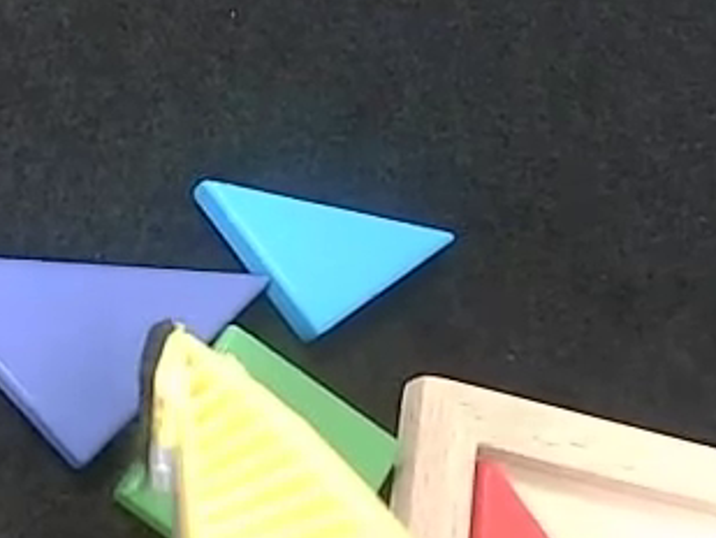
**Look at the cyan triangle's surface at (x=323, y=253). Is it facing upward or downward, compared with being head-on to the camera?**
up

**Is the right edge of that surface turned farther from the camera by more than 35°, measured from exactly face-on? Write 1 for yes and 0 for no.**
0

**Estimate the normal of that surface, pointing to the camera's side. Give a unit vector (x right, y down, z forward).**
(0.34, -0.34, -0.88)

